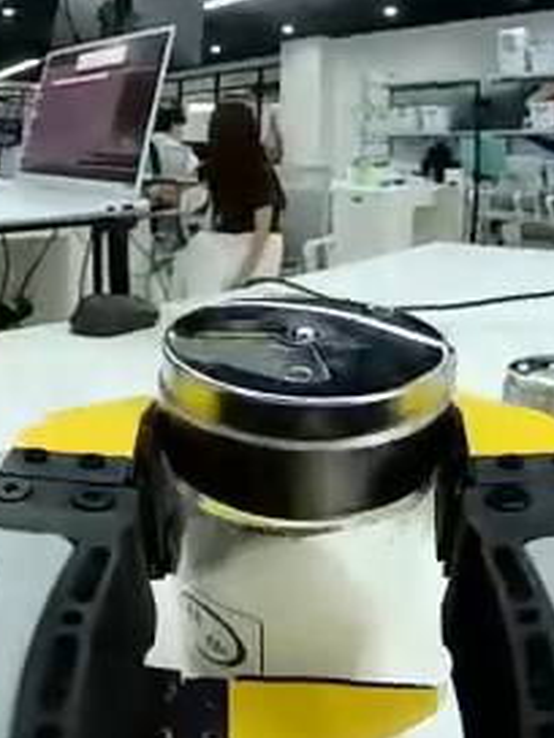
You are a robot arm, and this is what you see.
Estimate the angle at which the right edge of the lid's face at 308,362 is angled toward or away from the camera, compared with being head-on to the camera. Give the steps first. Normal (right, down, forward): [0.02, -0.89, -0.46]
Result: 5 degrees away from the camera
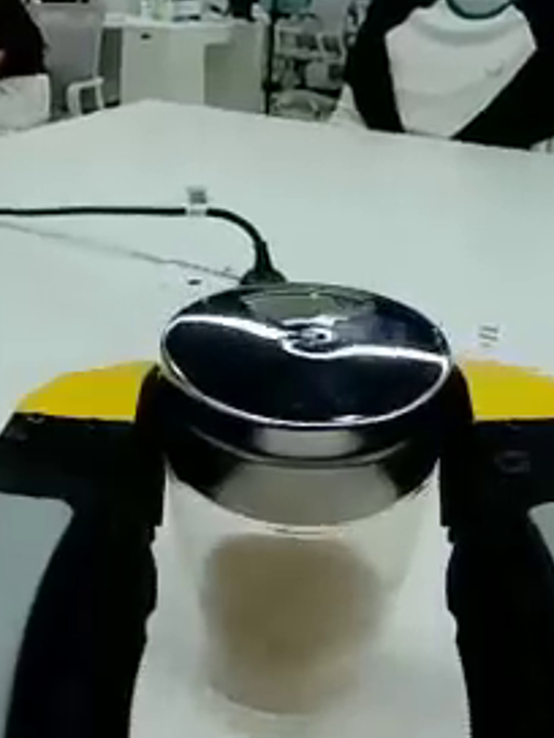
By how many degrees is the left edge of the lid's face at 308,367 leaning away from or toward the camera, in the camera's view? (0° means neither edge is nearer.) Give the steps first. Normal (right, down, forward): [0.02, -0.80, -0.60]
Result: 4 degrees toward the camera
